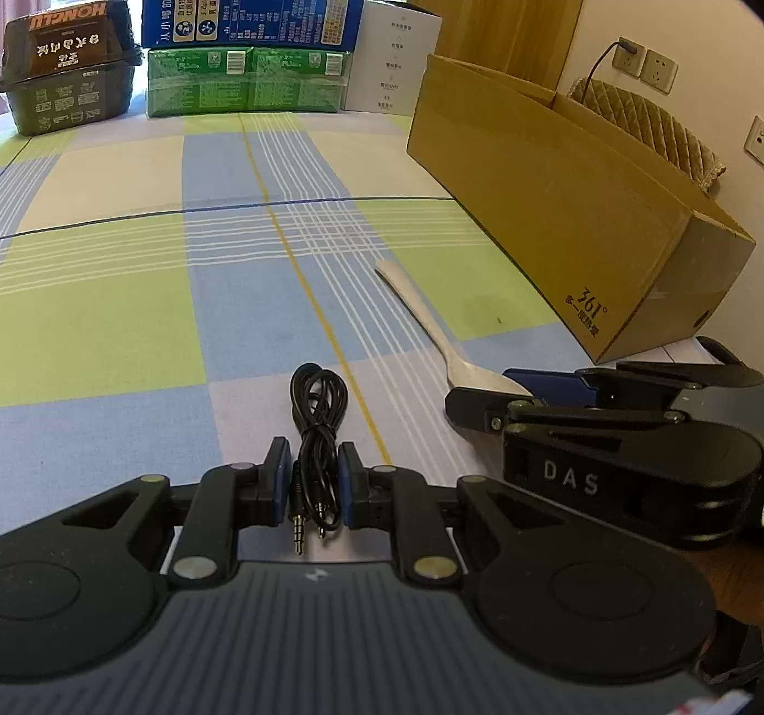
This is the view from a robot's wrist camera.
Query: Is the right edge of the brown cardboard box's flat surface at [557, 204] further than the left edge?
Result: nope
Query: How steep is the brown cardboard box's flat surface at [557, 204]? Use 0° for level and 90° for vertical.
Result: 87 degrees
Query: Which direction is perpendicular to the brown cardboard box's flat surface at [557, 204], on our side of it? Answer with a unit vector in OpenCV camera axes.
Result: (-0.91, 0.15, -0.38)
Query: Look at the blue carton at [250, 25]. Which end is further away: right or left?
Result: right
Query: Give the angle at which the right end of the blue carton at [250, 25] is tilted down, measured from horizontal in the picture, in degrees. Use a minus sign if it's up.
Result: 1
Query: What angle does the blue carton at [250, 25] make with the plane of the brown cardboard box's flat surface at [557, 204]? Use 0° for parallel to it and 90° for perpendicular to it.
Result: 87 degrees
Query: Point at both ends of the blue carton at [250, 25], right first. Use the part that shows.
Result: [358, 33] and [141, 30]
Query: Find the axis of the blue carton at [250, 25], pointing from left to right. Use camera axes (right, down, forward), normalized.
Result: (0.89, -0.14, 0.43)
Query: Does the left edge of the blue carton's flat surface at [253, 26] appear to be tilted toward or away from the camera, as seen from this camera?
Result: toward
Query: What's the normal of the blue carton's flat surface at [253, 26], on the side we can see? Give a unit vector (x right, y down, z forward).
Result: (0.38, 0.74, -0.55)
